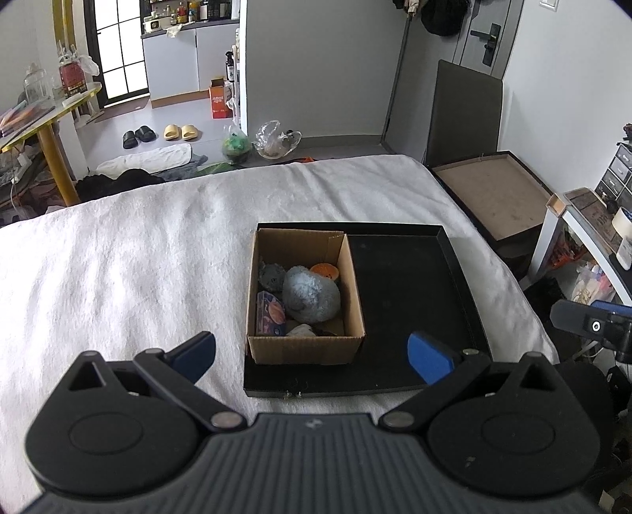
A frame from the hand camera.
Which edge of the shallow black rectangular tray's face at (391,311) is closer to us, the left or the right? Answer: Left.
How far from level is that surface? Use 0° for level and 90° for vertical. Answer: 2 degrees.
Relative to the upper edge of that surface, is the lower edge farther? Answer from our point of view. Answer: No.
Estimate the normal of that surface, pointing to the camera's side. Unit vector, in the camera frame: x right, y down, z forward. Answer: (0.10, -0.65, -0.75)
